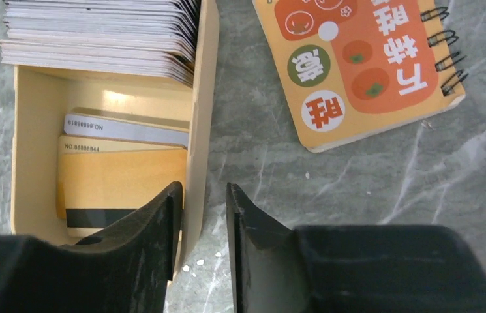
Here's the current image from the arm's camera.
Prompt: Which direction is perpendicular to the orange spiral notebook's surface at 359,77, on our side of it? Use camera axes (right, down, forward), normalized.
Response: x=-0.14, y=0.11, z=-0.98

